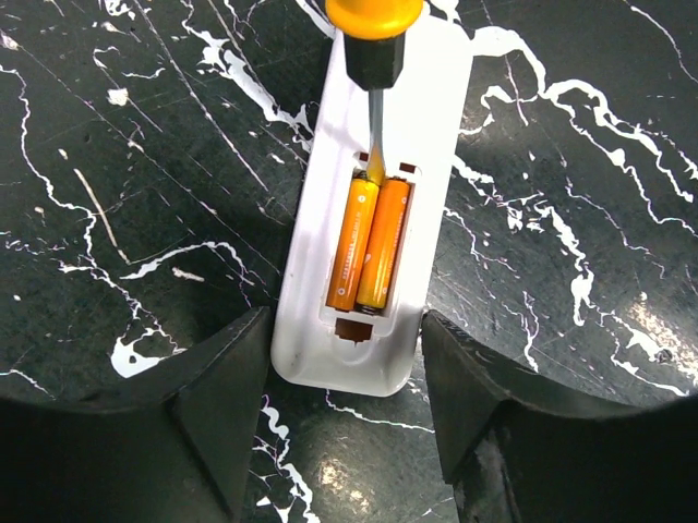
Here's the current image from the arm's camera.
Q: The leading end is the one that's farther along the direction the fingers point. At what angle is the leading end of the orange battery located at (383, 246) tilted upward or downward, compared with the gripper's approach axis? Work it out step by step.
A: Ends: upper (398, 179); lower (368, 311)
Axis, lower to upper (right, down, forward): [0.22, -0.97, 0.03]
Fingers: [0.01, -0.76, 0.66]
Result: upward by 39°
